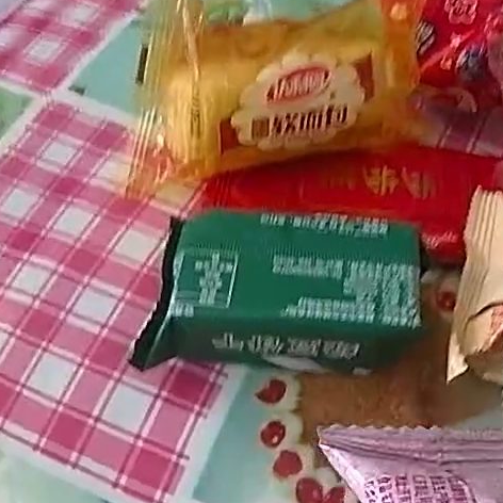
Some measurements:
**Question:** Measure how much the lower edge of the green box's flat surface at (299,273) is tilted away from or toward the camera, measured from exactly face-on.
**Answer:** toward by 41°

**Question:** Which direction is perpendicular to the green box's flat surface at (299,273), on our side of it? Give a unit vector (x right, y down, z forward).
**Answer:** (-0.01, -0.68, -0.74)

